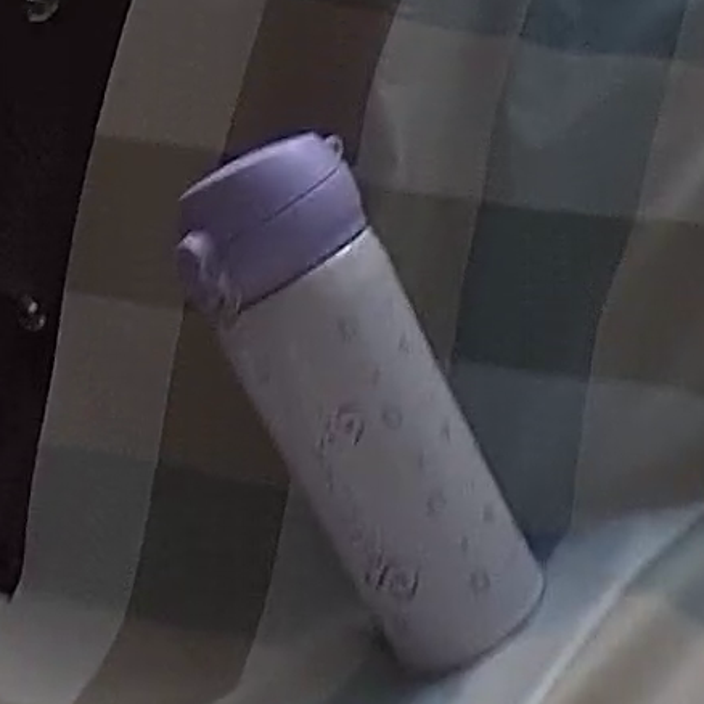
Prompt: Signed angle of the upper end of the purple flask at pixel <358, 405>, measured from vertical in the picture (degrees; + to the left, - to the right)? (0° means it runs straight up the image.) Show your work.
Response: Ends: upper <244, 152>; lower <491, 652>
Result: 26

